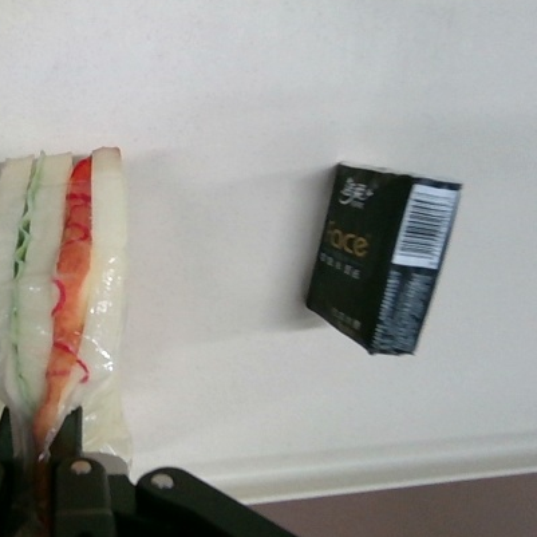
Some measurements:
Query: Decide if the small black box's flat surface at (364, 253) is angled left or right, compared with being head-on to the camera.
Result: Left
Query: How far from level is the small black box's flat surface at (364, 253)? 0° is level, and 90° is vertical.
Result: 89 degrees
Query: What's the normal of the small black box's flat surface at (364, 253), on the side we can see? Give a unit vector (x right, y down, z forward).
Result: x=-0.90, y=-0.08, z=-0.44
